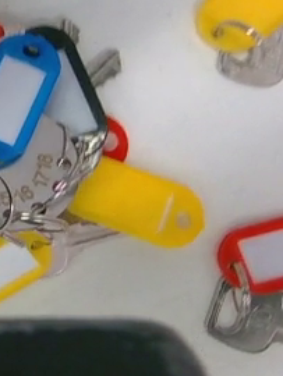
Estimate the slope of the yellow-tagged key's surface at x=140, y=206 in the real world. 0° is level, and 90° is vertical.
7 degrees
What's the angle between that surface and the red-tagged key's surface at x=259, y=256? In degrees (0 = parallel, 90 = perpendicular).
4 degrees
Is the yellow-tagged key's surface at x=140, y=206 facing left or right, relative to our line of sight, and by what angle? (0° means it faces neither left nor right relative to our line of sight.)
right by 24 degrees
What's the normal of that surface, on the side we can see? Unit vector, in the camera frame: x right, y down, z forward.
x=0.41, y=0.03, z=-0.91
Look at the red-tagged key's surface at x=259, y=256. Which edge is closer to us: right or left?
the left edge
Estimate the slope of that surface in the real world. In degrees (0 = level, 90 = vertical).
6 degrees
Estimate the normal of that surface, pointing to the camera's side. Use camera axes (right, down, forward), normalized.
x=0.35, y=-0.02, z=-0.93
